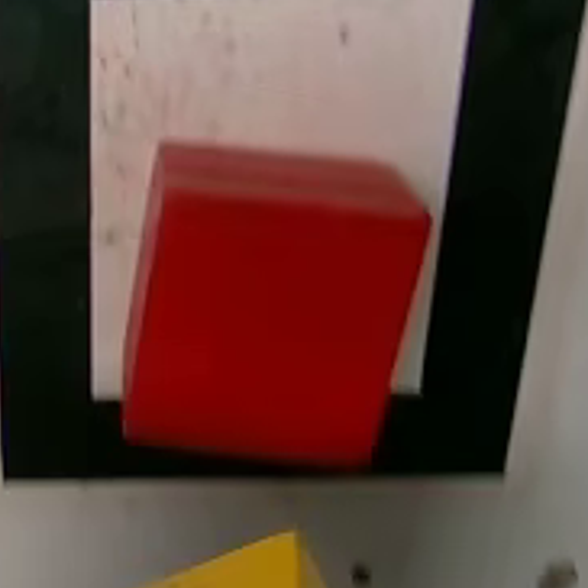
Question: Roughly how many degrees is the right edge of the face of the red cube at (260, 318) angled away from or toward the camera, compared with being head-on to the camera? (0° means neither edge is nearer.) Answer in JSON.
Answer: {"direction": "away", "degrees": 3}

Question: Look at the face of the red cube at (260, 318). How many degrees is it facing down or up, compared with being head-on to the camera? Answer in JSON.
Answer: {"direction": "down", "degrees": 18}

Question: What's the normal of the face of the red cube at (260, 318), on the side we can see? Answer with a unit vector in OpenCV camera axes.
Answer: x=0.08, y=0.29, z=-0.96

